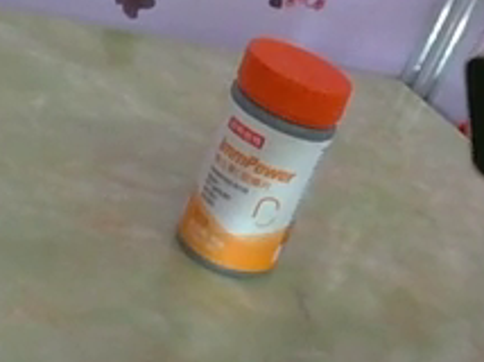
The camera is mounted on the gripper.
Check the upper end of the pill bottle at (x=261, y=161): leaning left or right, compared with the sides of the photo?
right
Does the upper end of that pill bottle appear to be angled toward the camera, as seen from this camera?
yes
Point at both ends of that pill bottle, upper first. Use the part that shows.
(x=305, y=49) and (x=218, y=270)
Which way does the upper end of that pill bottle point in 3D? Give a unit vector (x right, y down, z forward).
(0.34, -0.85, -0.40)
